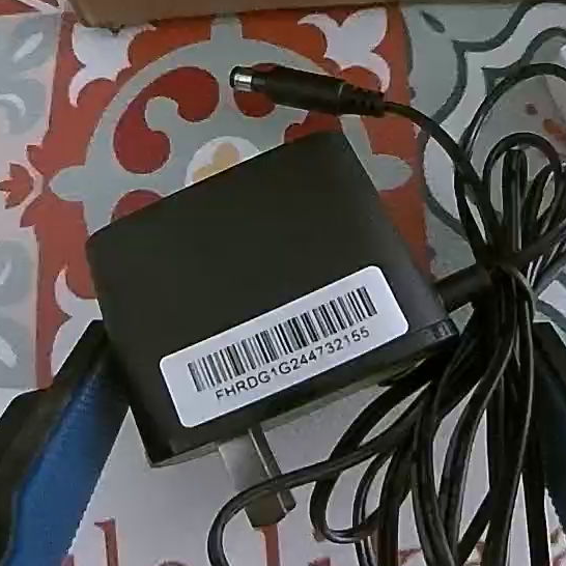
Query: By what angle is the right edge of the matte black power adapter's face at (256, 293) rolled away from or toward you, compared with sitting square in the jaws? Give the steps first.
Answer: Normal (right, down, forward): (-0.17, -0.23, -0.96)
Line between the fingertips: (1.00, 0.01, -0.04)
Result: toward me by 7 deg
